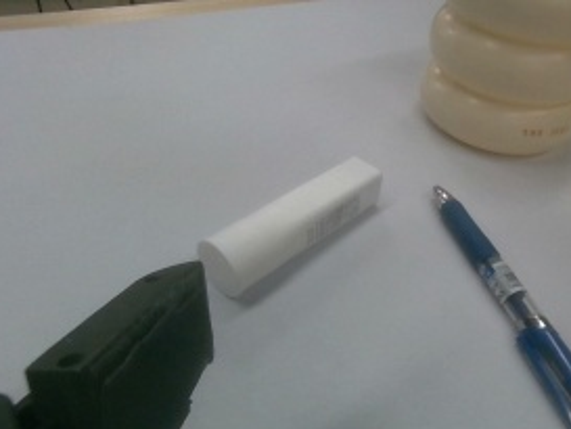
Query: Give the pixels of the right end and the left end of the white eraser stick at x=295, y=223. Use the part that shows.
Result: x=380, y=173 and x=207, y=276
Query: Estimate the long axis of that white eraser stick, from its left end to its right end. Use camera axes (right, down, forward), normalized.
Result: x=0.73, y=-0.42, z=0.54
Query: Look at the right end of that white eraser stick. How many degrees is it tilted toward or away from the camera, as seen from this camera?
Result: 35° away
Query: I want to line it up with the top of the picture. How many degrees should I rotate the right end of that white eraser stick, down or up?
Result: Turn it 31° down
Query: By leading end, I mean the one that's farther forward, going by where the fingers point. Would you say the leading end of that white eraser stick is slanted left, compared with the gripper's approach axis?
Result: No
